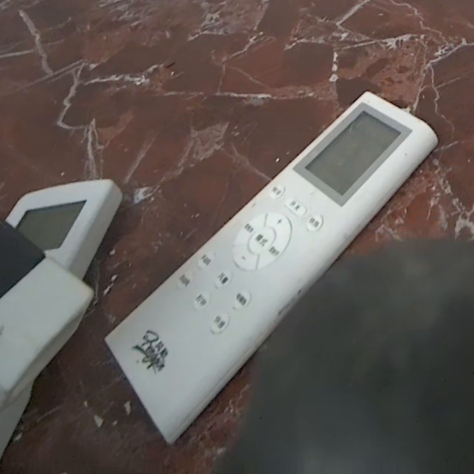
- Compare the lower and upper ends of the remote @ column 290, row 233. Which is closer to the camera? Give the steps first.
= Ends: upper column 410, row 105; lower column 135, row 398
Axis, lower to upper (right, down, forward): (0.74, -0.66, 0.15)
Result: Lower
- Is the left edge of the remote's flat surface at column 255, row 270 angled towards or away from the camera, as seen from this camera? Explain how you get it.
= Normal (right, down, forward): (-0.38, -0.58, -0.72)
Result: Away
